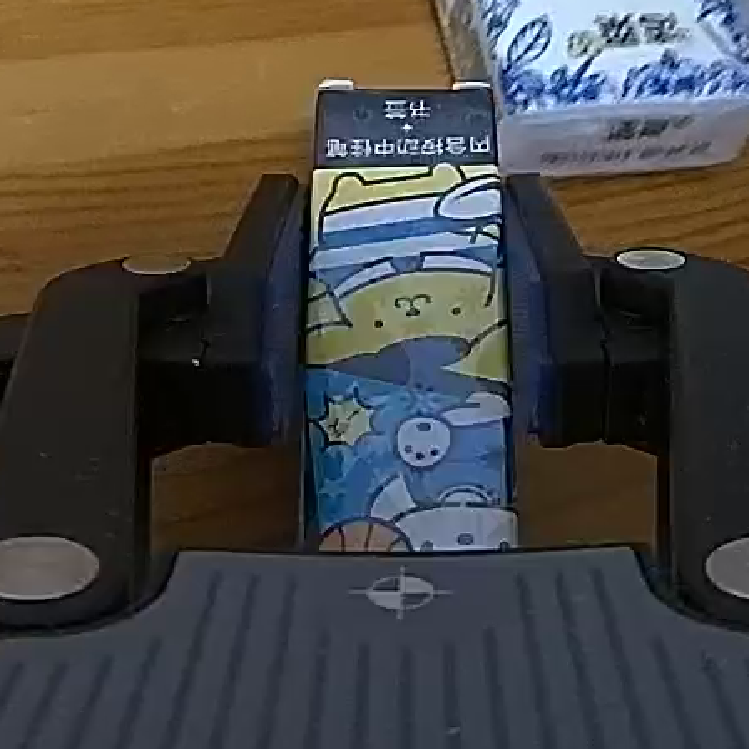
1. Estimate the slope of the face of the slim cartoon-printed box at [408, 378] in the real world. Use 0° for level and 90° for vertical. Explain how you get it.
Normal (right, down, forward): x=-0.06, y=-0.38, z=-0.92
Up: x=0.18, y=-0.43, z=-0.89
Result: 14 degrees
